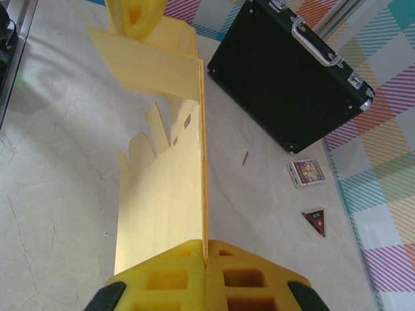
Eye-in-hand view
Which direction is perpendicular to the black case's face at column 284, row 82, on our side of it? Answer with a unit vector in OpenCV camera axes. (-0.59, 0.58, -0.57)
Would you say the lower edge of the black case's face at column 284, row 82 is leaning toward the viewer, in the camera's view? No
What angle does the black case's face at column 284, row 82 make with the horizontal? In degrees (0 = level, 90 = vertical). 88 deg
